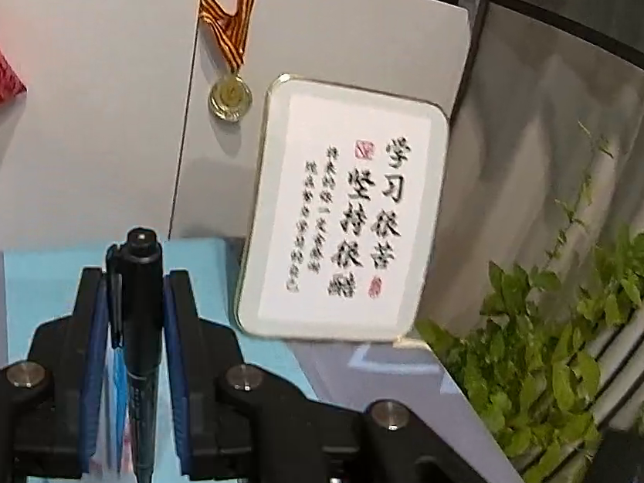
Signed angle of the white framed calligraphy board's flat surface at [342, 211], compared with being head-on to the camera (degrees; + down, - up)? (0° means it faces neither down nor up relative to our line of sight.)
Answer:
9
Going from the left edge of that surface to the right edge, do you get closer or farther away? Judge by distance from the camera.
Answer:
Farther away.
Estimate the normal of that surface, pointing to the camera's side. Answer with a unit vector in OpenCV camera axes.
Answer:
(0.31, 0.20, -0.93)
